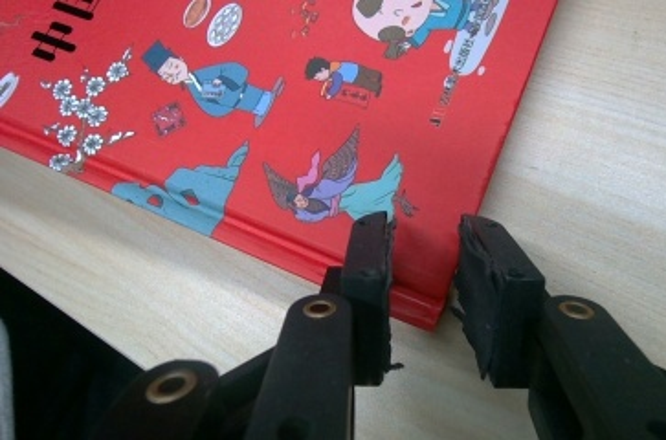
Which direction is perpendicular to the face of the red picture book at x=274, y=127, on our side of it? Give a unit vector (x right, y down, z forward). [-0.33, -0.20, -0.92]
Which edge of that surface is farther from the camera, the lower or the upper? the upper edge
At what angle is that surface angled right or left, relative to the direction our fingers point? left by 14 degrees
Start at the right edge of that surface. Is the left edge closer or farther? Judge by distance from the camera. farther
